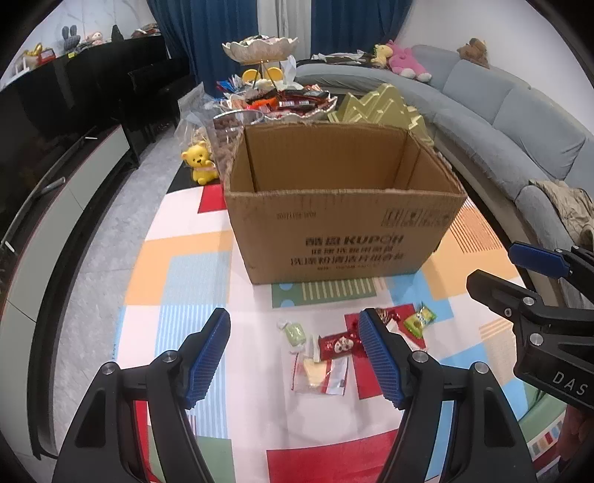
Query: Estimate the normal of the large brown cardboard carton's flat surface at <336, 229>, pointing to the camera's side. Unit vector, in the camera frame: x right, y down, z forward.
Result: (0.05, 0.79, -0.61)
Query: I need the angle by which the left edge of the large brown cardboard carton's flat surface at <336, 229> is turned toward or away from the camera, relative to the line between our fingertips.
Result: 2 deg toward the camera.
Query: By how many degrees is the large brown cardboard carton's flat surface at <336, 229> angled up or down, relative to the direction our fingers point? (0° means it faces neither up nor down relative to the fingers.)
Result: 40 deg down.
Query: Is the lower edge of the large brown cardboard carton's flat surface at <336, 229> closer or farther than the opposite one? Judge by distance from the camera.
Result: Farther.
